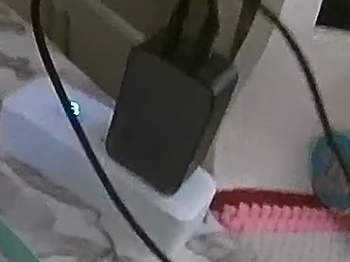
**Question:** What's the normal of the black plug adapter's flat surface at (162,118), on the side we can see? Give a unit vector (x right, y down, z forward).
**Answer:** [-0.35, 0.41, -0.84]

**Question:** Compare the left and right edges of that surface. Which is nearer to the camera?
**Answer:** The right edge

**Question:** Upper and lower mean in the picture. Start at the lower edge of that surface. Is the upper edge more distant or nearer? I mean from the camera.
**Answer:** Nearer

